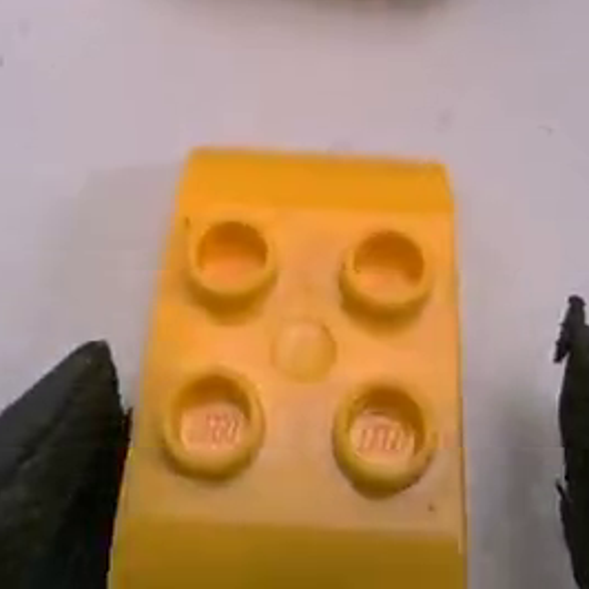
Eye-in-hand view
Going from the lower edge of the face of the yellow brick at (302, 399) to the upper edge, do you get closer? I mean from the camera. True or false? false
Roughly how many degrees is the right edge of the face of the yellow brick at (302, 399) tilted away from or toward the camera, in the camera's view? 2° toward
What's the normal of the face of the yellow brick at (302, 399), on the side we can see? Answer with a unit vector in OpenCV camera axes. x=-0.04, y=-0.41, z=-0.91
